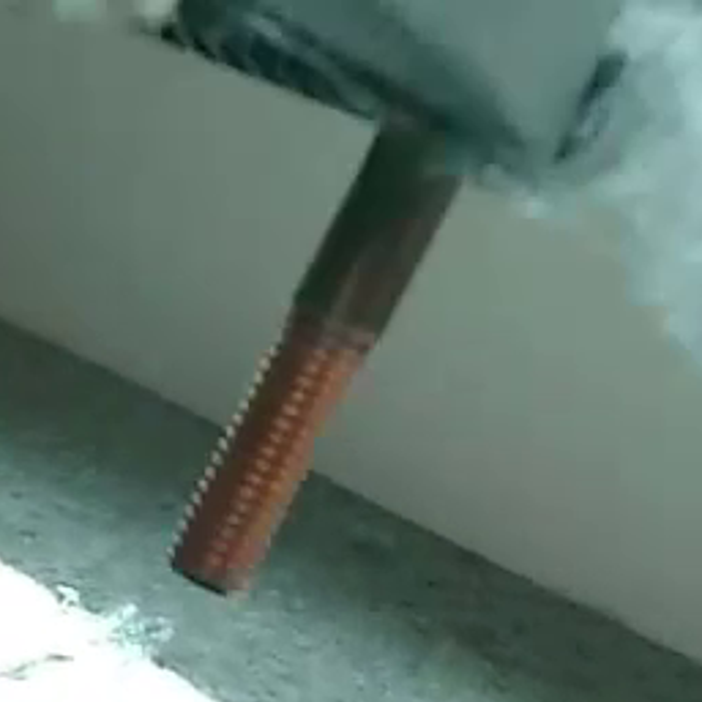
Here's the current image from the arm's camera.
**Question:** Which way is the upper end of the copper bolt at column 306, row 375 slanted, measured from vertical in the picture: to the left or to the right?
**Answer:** Right

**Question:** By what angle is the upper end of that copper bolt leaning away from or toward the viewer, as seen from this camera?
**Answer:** Away by 6°

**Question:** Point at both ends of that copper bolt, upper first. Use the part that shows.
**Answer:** column 428, row 145 and column 197, row 582

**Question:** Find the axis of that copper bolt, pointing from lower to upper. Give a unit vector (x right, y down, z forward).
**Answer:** x=0.46, y=-0.88, z=0.14

